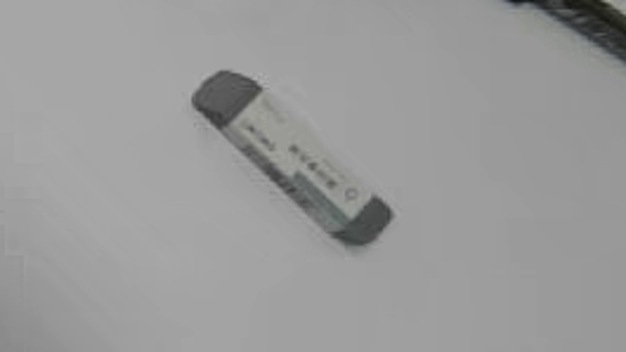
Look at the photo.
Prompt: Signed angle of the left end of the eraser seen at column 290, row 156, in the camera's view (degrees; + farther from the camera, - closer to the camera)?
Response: -8

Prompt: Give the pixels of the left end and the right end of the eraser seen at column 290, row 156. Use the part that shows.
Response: column 207, row 80 and column 378, row 235

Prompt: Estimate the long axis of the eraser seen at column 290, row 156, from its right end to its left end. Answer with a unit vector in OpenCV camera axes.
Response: (-0.71, -0.69, -0.15)

